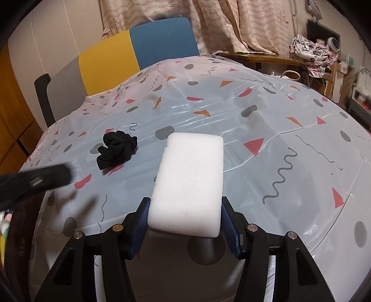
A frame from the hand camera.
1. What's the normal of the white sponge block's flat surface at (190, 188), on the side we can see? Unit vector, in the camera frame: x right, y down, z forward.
(-0.09, -0.63, -0.77)
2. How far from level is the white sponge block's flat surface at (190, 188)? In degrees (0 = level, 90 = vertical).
9 degrees
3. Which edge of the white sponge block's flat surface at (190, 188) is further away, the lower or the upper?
The upper edge
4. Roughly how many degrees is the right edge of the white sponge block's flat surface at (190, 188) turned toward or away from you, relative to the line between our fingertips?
Toward me by 6 degrees
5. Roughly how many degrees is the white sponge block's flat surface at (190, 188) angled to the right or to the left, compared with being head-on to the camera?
To the left by 4 degrees
